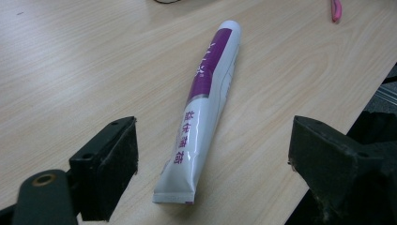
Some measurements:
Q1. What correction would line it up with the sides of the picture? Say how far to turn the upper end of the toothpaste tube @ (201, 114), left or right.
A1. Turn it 18° left.

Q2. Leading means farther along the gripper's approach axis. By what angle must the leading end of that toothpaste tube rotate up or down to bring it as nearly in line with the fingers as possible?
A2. Turn it 34° down.

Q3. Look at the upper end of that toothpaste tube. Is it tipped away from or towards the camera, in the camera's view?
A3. Away from the camera.

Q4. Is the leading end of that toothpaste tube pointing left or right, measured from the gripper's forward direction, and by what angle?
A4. 18° right.

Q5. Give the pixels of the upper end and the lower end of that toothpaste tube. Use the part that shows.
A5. (231, 20) and (170, 208)

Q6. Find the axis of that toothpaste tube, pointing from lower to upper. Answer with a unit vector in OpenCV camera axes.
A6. (0.26, -0.77, 0.59)

